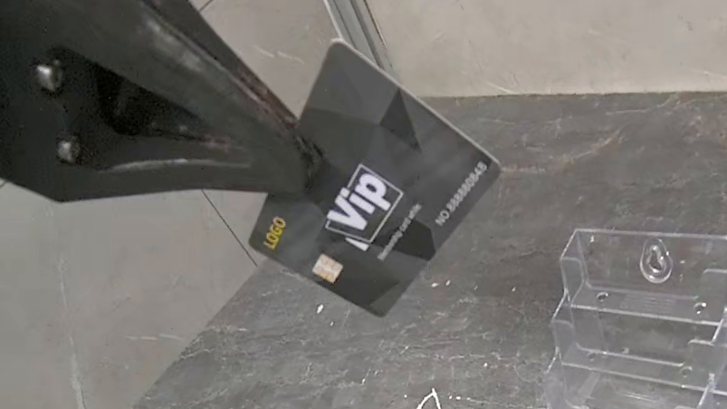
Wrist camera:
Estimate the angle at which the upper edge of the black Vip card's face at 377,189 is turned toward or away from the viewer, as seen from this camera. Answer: Toward the viewer by 41°.
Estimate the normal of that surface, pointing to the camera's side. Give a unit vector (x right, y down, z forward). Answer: [-0.21, 0.66, -0.72]
